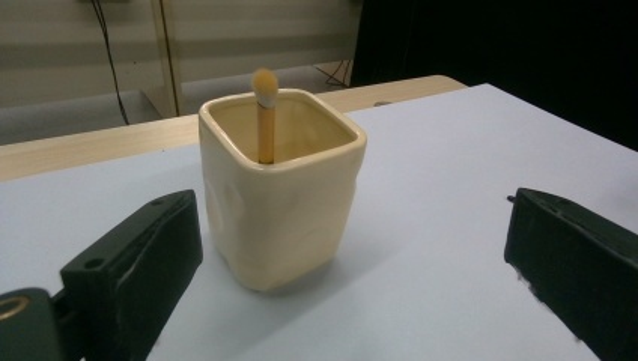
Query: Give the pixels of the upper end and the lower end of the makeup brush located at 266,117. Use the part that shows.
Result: 266,68 and 266,163
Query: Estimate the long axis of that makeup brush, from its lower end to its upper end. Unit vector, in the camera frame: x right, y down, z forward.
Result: [0.13, -0.56, -0.82]
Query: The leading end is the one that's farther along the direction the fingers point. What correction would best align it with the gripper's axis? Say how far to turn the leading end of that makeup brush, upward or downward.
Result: Turn it 52° upward
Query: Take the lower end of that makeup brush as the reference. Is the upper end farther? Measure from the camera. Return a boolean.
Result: False
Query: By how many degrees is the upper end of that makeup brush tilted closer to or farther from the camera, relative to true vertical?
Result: 17° closer to the camera
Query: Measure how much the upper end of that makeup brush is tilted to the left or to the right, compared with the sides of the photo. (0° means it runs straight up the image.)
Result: 0°
